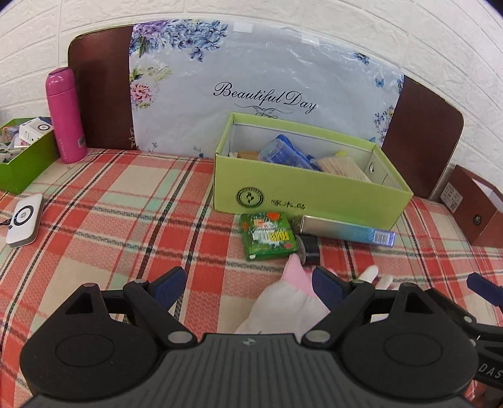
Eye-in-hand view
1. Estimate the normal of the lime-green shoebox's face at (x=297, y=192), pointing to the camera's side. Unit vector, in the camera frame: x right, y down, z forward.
[-0.06, 0.66, -0.75]
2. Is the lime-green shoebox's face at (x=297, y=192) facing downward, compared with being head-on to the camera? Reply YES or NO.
YES
